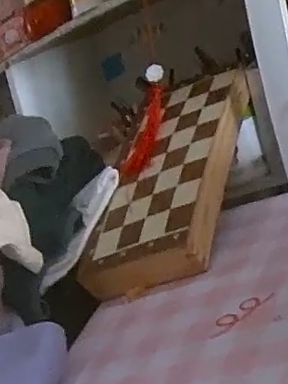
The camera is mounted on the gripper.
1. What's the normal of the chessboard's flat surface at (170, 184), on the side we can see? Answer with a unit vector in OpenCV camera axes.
x=-0.53, y=-0.65, z=-0.54
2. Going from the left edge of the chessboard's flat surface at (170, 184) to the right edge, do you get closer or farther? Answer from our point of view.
Closer
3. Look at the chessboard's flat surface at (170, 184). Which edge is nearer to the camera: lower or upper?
The lower edge
